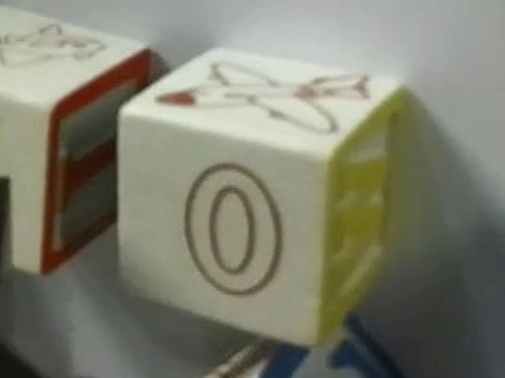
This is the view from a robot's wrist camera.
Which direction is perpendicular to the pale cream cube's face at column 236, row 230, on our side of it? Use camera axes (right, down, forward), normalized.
x=-0.40, y=0.38, z=-0.83
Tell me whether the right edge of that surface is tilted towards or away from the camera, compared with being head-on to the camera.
towards the camera
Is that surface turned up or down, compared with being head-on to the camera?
down
